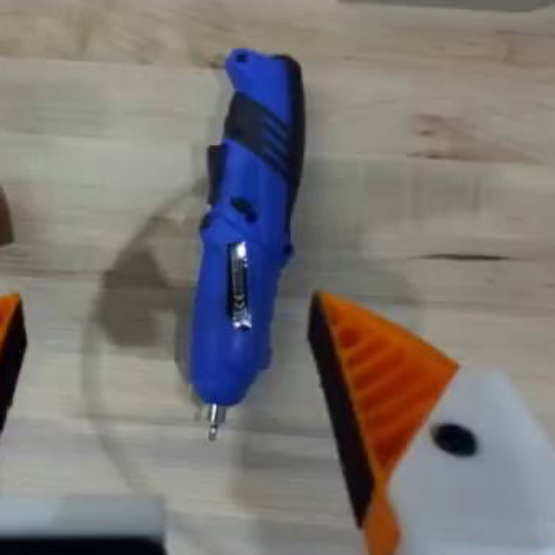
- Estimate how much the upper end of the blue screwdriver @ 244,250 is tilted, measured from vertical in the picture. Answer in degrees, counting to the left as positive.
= -9
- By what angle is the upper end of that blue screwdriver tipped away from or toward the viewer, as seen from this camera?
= 2° away
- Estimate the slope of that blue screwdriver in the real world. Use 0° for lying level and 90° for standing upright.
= 3°
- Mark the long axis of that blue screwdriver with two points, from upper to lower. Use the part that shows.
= 276,52 and 213,440
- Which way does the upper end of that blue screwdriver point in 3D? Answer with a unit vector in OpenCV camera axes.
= [0.16, -0.99, 0.00]
